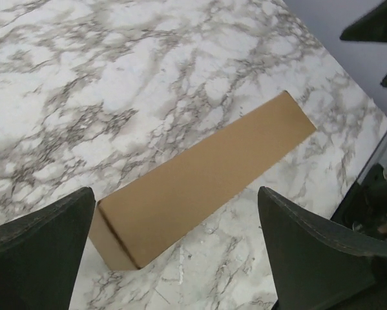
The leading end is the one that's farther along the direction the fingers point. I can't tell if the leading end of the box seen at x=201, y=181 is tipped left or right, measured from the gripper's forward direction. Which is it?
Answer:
right
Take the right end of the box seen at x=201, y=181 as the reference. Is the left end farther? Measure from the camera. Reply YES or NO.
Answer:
NO
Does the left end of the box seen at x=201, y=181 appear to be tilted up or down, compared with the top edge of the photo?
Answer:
down
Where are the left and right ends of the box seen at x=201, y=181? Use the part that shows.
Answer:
x=98, y=251 and x=303, y=111
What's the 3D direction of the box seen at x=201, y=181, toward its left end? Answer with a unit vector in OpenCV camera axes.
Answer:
(-0.75, 0.46, -0.48)
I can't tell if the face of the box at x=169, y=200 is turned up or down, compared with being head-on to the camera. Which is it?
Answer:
up
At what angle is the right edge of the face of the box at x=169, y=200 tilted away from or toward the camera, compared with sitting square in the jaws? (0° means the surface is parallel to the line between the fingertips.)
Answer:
15 degrees away
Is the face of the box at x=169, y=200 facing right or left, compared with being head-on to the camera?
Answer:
right
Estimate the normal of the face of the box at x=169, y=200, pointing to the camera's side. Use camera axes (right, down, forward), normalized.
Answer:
(0.28, -0.39, -0.88)
